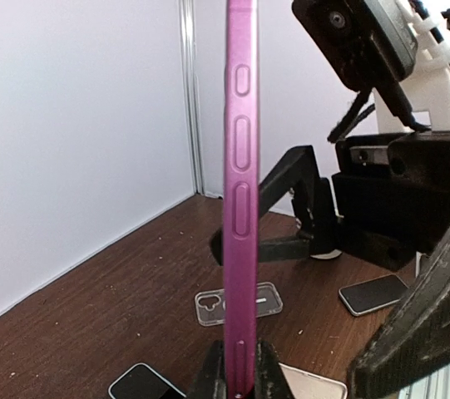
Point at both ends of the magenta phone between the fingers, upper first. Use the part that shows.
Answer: x=241, y=0 and x=239, y=398
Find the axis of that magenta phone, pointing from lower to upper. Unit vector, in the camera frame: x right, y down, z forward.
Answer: x=0.00, y=-1.00, z=-0.08
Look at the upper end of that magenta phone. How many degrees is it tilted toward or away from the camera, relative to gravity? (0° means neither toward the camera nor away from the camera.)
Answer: 21° away
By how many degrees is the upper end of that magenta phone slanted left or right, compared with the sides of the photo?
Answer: 0°
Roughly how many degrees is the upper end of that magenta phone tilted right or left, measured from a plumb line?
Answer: 3° right
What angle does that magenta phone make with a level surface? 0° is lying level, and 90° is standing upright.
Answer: 69°
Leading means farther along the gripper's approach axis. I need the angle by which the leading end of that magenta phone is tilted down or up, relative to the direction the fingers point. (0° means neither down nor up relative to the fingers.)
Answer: 72° up
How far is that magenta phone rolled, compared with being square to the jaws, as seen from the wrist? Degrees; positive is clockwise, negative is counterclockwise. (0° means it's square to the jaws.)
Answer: 0
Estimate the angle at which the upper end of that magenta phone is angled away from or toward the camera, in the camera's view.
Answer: 8° toward
